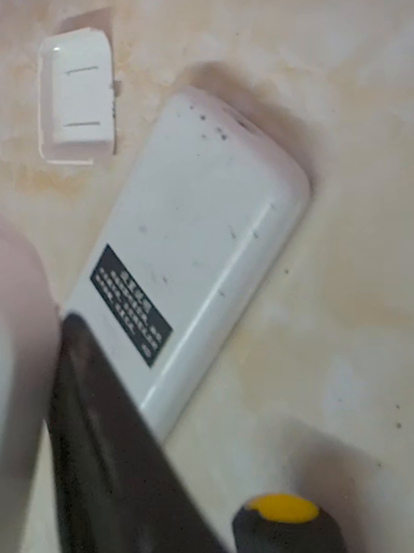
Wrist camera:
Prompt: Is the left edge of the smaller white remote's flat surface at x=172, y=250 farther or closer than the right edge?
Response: Farther.

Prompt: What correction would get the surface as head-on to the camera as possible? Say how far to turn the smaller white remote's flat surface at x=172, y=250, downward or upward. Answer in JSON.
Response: {"turn": "up", "degrees": 5}

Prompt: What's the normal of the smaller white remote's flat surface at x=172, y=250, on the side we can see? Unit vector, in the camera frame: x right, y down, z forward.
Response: (-0.63, 0.09, -0.77)

